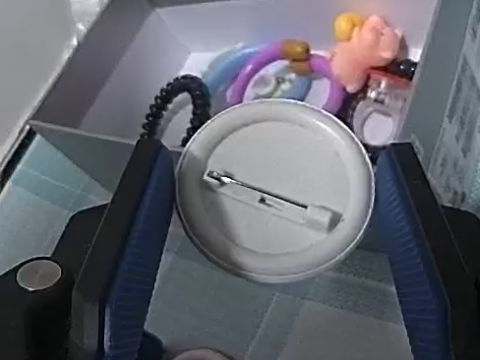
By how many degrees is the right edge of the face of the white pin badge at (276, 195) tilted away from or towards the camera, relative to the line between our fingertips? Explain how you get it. Normal (right, down, forward): [-0.04, -0.32, -0.94]
Line between the fingertips: [1.00, 0.01, -0.06]
Result: 0°.
